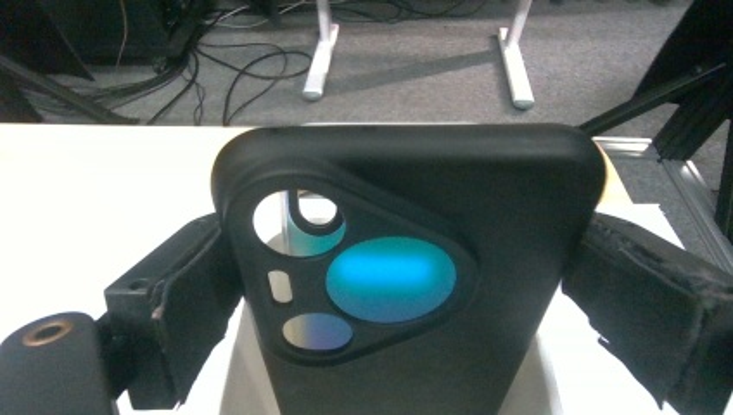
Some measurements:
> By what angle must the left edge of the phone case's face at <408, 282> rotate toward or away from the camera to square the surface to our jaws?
0°
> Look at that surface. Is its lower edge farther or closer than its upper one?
farther
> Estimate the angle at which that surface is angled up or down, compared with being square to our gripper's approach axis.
13° down
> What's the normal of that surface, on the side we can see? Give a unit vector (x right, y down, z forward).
(0.00, 0.52, -0.86)
